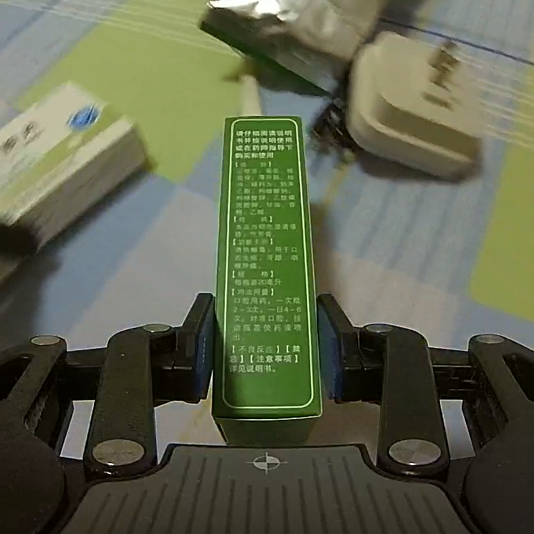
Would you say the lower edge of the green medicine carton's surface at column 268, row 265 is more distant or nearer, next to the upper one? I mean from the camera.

Nearer.

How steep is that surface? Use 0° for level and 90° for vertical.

4°.

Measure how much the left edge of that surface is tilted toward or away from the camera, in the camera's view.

Away by 2°.

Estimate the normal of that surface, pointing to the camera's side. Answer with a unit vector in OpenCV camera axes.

x=-0.03, y=-0.44, z=-0.90

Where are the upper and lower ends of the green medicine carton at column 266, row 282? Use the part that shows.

column 267, row 117 and column 265, row 446

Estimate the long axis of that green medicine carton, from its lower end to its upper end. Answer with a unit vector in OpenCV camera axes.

x=0.01, y=-0.89, z=0.45

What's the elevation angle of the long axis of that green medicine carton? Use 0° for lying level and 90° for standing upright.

0°.

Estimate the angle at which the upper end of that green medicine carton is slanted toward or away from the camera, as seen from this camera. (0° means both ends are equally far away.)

Away by 28°.

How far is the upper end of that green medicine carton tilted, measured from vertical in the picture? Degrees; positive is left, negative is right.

0

